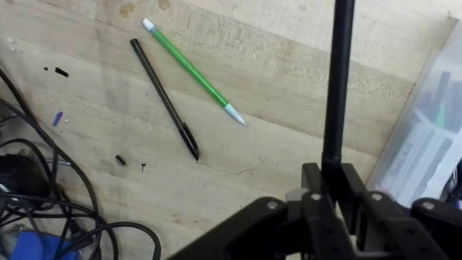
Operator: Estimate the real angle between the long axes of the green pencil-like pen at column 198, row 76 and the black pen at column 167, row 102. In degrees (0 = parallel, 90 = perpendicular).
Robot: 19°.
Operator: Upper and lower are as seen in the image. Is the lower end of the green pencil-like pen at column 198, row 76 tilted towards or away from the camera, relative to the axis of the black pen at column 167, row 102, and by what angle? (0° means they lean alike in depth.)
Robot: 7° towards the camera.
